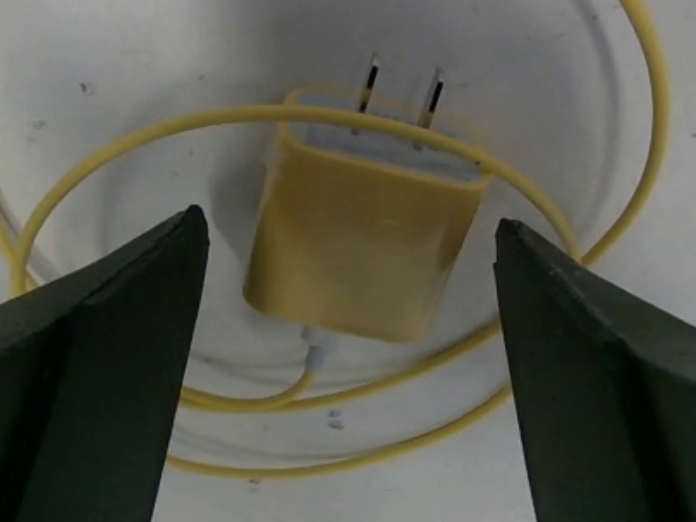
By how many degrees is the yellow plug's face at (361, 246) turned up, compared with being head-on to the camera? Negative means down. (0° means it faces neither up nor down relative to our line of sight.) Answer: -39
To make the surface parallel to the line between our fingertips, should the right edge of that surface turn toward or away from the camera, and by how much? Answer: turn it toward the camera by 1 degree
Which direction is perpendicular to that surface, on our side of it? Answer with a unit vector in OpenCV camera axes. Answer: [-0.04, 0.64, -0.76]
